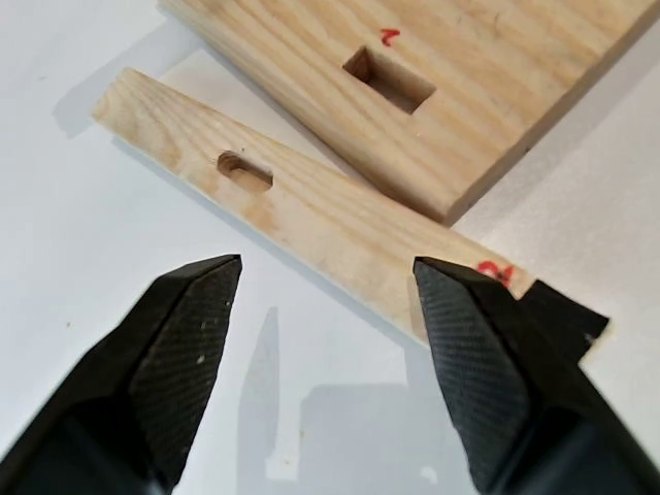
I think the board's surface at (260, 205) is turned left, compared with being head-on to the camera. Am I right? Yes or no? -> yes
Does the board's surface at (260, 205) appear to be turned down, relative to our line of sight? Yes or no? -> no
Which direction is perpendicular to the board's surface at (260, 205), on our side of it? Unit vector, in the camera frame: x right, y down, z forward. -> (-0.26, -0.23, -0.94)
